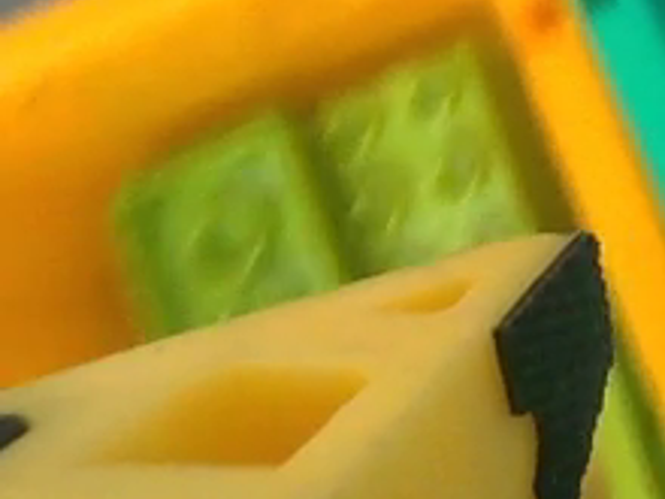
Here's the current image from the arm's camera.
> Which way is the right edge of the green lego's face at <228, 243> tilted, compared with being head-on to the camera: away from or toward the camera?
Toward.
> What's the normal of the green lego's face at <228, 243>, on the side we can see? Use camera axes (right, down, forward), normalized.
[-0.29, 0.09, -0.95]
